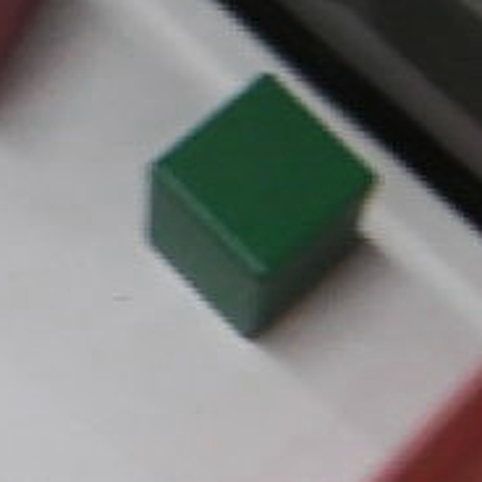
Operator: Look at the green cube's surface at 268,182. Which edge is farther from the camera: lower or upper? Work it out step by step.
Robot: Normal (right, down, forward): [0.07, -0.39, -0.92]
Result: Upper
